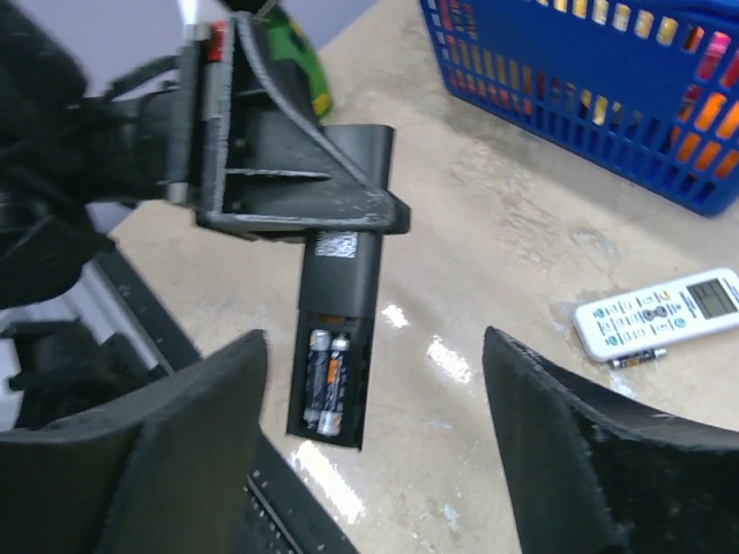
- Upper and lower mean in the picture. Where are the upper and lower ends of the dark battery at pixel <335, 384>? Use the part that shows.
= <342, 335> and <328, 436>
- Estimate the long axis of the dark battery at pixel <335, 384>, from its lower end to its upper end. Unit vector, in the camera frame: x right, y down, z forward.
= x=0.13, y=-0.99, z=0.04
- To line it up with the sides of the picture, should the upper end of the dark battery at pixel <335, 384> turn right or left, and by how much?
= Turn it 8 degrees left.
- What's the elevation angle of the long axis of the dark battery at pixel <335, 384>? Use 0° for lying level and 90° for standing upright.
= 22 degrees.
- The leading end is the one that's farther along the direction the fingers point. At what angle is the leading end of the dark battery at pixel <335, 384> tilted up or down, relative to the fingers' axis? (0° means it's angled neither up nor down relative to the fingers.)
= 38 degrees up.
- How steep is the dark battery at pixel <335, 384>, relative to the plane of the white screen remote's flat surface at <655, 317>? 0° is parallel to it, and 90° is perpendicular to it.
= 22 degrees.
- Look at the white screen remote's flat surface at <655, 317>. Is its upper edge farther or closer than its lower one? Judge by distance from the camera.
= Farther.
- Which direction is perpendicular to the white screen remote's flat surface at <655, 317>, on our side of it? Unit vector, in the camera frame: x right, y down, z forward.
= x=-0.25, y=-0.45, z=-0.86
